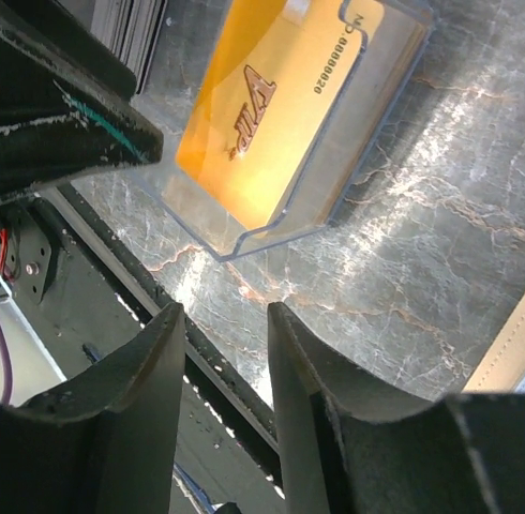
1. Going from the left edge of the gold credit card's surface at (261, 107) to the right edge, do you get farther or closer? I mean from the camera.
Closer.
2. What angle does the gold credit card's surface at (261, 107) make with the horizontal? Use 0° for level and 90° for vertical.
1°.
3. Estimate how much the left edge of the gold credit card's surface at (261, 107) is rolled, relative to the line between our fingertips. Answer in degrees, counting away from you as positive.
41
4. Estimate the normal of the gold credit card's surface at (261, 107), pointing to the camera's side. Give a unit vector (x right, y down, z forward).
(-0.61, 0.17, -0.78)
